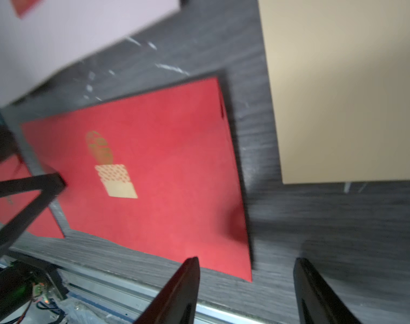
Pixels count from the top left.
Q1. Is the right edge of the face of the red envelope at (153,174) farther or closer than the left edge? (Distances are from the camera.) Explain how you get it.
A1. Normal (right, down, forward): x=-0.56, y=0.36, z=-0.74
Result: closer

